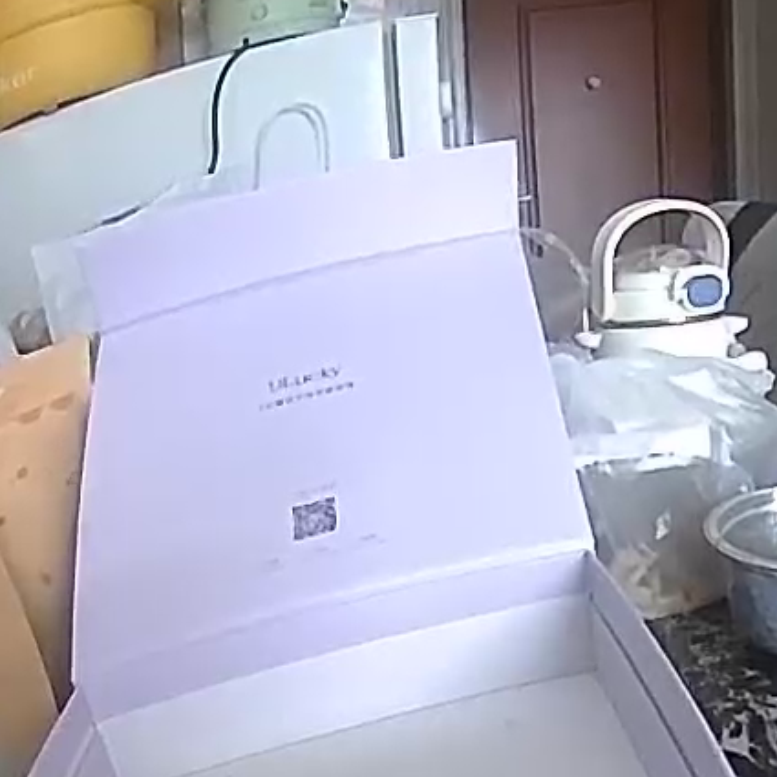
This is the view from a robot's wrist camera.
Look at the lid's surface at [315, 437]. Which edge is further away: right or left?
left
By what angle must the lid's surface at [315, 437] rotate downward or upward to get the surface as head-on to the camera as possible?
turn it 44° down
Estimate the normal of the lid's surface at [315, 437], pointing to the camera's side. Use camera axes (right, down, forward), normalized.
[-0.15, -0.71, -0.69]
